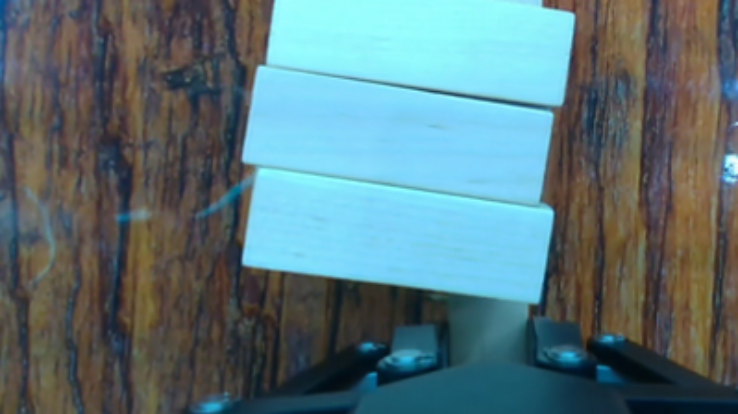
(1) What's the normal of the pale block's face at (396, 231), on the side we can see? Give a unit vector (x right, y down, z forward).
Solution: (-0.07, 0.15, -0.99)
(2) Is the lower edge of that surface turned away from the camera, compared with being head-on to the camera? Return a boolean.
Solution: True
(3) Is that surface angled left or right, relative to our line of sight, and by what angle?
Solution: 2 deg left
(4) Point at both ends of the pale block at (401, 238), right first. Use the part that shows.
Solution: (548, 257) and (248, 219)
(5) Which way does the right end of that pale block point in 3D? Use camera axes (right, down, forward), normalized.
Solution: (0.99, 0.14, -0.05)
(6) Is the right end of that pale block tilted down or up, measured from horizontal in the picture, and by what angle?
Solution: 7 deg down
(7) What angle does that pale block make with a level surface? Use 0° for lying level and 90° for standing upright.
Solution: 1 deg
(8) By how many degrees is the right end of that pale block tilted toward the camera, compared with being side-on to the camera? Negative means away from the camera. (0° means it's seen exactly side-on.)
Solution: 1
